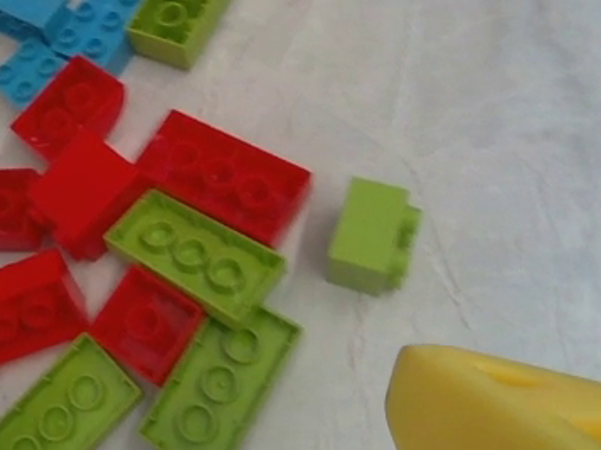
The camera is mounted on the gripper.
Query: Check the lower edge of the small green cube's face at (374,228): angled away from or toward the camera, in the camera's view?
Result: toward the camera
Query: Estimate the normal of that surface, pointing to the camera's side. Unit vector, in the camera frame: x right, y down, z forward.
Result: [0.01, -0.31, -0.95]
